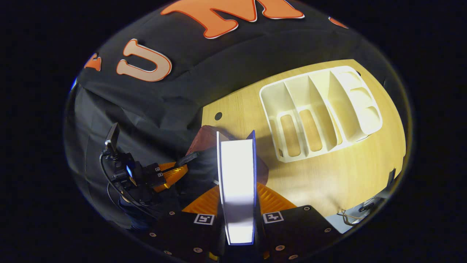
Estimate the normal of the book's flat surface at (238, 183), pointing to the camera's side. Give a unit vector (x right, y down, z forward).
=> (-0.10, -0.15, -0.98)
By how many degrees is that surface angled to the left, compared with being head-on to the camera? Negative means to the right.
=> 4
